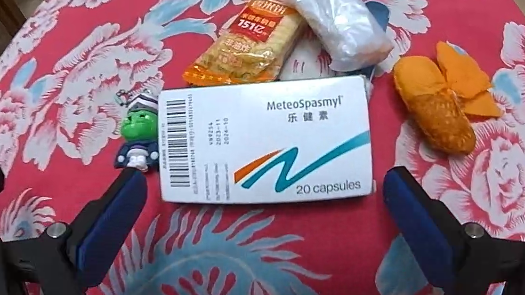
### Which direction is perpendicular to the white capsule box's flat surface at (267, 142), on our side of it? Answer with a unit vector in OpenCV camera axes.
(-0.12, 0.02, -0.99)

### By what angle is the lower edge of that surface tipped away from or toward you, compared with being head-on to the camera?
0 degrees

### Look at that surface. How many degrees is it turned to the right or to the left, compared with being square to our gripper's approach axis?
left by 8 degrees

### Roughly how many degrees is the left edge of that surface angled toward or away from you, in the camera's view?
away by 6 degrees

